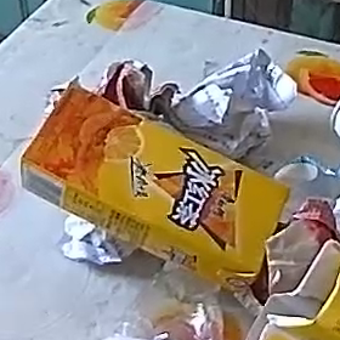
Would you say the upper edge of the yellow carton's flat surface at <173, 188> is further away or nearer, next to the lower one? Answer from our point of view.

Further away.

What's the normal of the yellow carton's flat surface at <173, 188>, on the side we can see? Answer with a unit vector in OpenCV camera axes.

(0.16, -0.44, -0.88)

